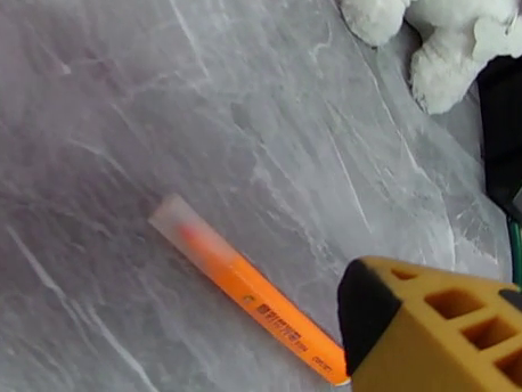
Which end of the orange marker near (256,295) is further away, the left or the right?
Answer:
Right.
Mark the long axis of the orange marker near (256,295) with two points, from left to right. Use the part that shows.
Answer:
(159,206) and (352,376)
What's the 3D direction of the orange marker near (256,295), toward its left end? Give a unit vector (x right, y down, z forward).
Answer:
(-0.66, -0.67, -0.34)
